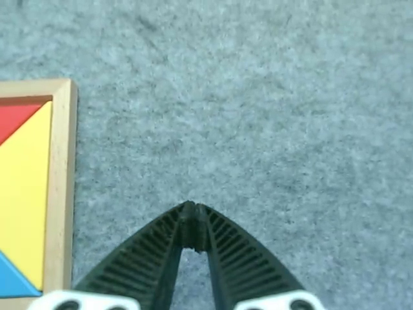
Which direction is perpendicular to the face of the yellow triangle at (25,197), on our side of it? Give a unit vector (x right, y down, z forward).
[-0.02, -0.20, -0.98]

